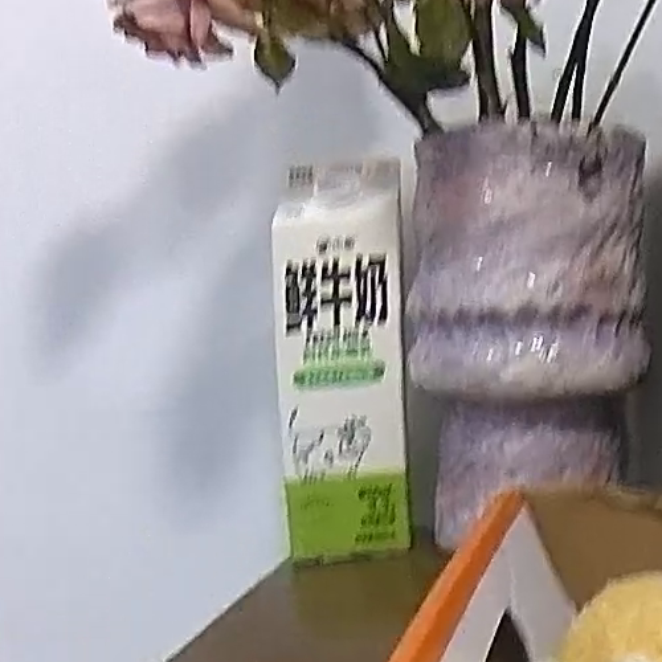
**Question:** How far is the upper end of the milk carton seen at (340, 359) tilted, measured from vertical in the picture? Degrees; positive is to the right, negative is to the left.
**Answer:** -2

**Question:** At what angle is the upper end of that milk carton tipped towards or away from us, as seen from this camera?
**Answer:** 3° towards.

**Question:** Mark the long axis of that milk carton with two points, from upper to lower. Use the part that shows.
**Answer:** (339, 162) and (350, 557)

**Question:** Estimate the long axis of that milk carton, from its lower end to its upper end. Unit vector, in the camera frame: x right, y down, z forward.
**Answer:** [-0.06, -1.00, -0.02]

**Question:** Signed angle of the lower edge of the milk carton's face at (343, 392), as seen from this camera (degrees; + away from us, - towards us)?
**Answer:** 5

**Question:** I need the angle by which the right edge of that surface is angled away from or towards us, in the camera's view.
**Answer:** 6° towards.

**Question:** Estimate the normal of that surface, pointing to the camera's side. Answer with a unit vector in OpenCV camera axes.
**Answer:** [-0.11, 0.03, -0.99]

